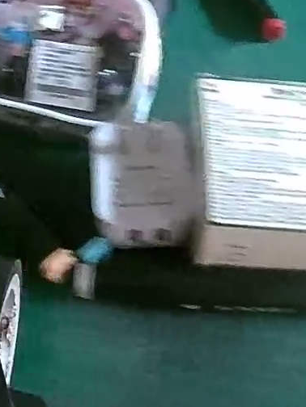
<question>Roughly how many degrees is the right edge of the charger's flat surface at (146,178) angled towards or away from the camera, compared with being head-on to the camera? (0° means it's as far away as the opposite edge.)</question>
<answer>Away from the camera by 2°</answer>
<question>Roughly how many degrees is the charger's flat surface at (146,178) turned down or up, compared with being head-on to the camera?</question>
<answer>Up by 32°</answer>
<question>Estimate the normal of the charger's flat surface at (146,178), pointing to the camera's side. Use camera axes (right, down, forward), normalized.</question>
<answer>(0.04, -0.49, -0.87)</answer>
